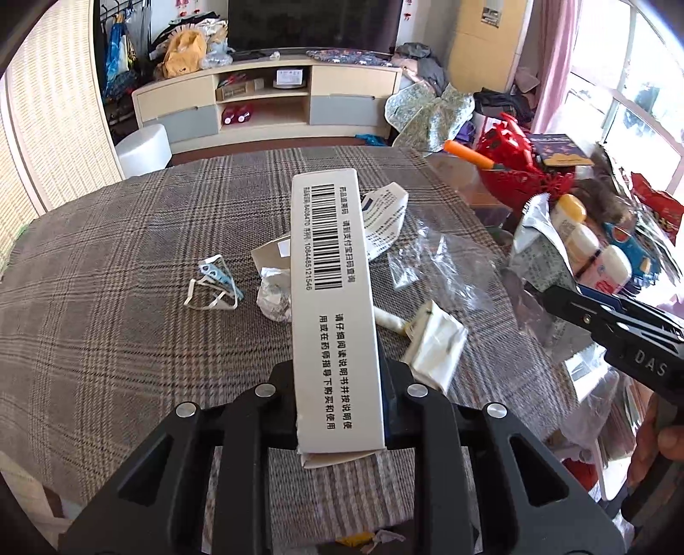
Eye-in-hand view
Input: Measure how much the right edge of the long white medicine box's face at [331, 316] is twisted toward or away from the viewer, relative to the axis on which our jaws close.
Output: 3° toward the viewer.
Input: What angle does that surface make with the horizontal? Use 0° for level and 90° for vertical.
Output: 20°.
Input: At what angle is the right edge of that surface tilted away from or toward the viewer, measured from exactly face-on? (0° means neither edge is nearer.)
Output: 5° toward the viewer.
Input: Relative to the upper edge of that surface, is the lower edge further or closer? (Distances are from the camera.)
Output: Closer.
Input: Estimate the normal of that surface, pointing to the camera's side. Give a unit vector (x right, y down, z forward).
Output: x=-0.04, y=-0.32, z=-0.95
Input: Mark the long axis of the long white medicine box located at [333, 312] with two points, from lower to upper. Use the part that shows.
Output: [346, 453] and [323, 169]
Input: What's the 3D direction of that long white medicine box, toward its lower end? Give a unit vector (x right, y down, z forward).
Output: x=0.09, y=0.94, z=-0.32
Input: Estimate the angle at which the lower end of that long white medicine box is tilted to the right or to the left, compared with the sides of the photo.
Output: 5° to the right.
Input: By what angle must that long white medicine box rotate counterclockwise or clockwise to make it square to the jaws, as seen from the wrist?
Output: Turn it 6° clockwise.
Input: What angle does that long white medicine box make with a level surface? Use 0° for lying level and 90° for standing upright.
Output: 18°.
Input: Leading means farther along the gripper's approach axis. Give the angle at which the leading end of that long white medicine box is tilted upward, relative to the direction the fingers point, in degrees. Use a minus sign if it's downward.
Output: 56
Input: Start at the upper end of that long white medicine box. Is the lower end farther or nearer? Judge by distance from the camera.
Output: Nearer.
